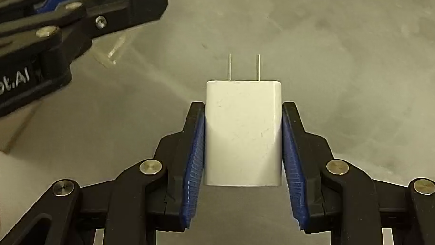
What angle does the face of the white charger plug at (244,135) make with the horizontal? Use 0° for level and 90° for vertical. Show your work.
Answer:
Normal (right, down, forward): x=-0.13, y=-0.10, z=-0.99
Up: x=-0.17, y=-0.36, z=-0.92
Result: 15 degrees.
